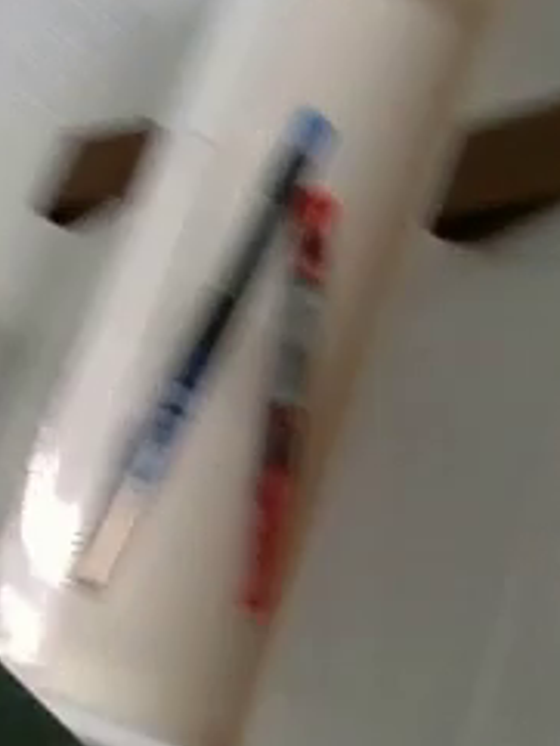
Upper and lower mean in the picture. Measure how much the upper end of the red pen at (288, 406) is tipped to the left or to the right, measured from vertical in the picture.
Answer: Right by 8°
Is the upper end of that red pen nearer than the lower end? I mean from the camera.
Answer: No
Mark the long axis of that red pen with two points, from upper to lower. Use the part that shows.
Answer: (318, 190) and (258, 617)
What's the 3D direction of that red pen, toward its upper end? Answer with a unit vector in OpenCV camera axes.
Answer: (0.13, -0.95, 0.30)
